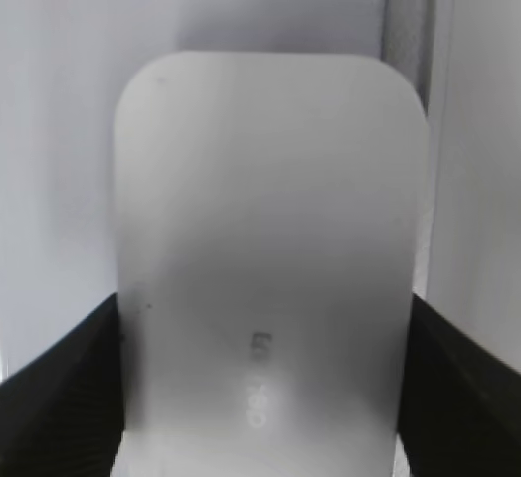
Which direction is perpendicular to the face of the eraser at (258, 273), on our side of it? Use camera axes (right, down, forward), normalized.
(-0.02, 0.22, -0.97)
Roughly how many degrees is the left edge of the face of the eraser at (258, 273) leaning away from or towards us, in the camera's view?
away by 1°
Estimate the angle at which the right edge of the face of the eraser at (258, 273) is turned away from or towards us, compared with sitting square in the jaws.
towards by 2°
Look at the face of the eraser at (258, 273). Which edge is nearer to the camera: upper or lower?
upper
